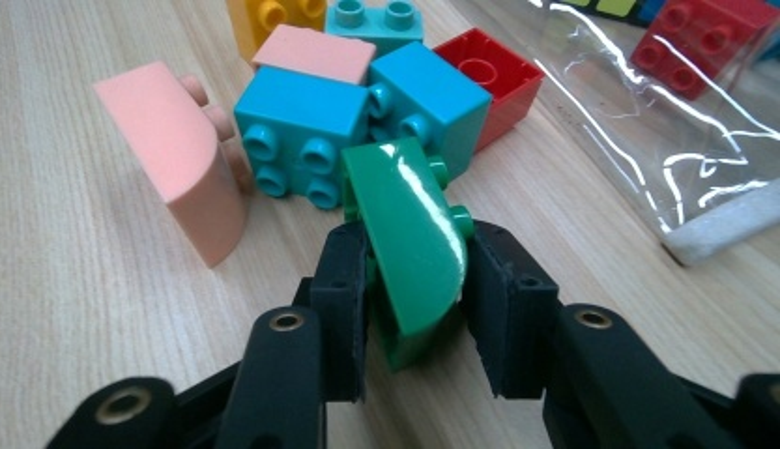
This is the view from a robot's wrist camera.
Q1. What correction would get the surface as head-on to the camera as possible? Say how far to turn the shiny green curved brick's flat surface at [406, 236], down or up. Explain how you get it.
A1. Normal (right, down, forward): x=0.06, y=-0.43, z=-0.90
Result: turn it down by 24 degrees

